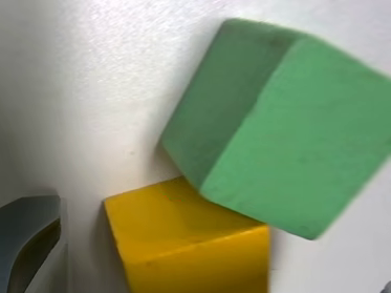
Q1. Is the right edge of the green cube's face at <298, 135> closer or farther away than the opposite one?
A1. farther away

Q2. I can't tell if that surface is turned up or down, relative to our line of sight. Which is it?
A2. down

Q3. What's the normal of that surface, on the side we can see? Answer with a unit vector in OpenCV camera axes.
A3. x=0.27, y=0.31, z=-0.91

